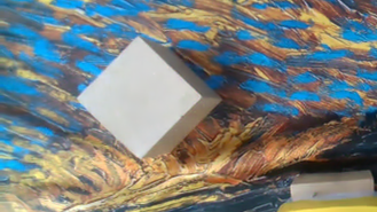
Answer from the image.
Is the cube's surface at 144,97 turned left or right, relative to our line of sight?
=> Left
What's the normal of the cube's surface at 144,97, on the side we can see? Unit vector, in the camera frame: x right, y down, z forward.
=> [-0.29, -0.01, -0.96]
